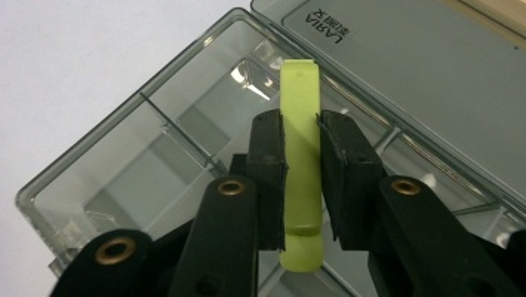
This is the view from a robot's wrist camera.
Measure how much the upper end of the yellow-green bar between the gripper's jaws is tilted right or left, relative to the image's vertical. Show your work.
Ends: upper (299, 59); lower (305, 271)
Result: left by 2°
